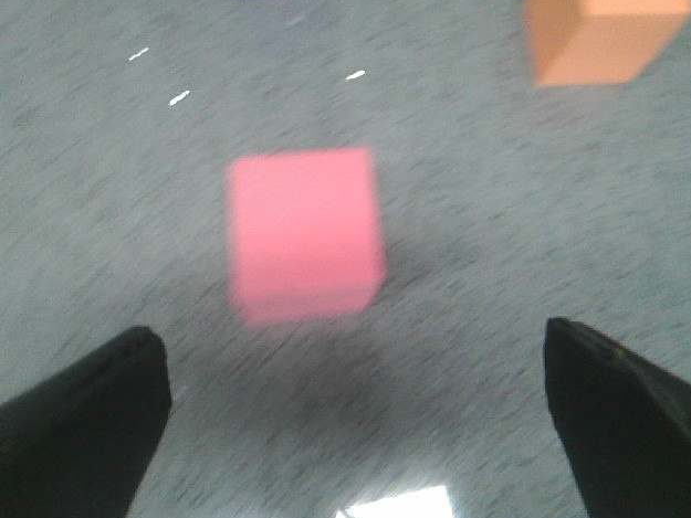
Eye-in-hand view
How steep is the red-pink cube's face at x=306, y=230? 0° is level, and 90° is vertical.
2°
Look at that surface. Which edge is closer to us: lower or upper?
The lower edge
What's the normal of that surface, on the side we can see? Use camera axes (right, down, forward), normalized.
x=0.05, y=-0.26, z=-0.96
